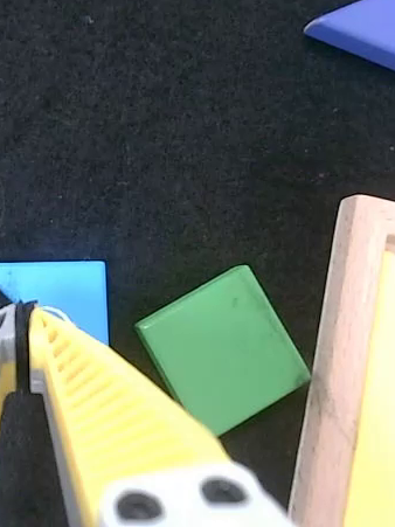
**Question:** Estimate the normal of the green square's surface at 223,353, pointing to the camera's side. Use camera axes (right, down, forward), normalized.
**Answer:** x=0.32, y=-0.09, z=-0.94

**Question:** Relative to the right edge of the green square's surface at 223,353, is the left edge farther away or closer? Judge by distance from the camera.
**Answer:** Closer

